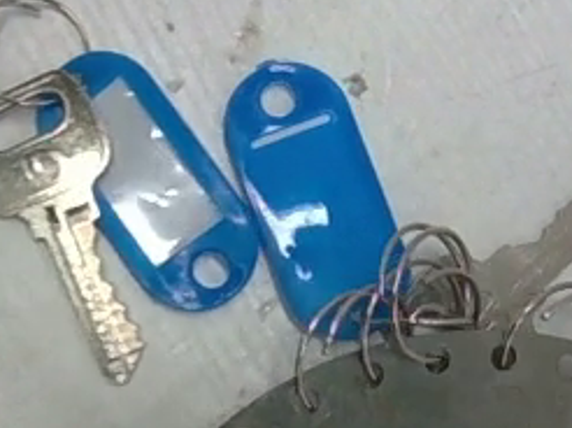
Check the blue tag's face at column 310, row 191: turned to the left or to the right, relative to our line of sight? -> To the right.
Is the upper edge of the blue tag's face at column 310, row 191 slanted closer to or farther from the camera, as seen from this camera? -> Farther from the camera.
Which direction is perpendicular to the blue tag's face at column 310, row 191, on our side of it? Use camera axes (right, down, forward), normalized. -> (0.14, -0.18, -0.97)
